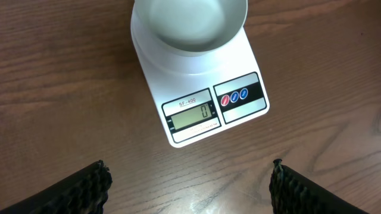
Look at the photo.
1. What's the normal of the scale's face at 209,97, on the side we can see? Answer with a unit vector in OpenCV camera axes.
[0.19, 0.02, -0.98]
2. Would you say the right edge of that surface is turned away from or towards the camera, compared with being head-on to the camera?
Away from the camera
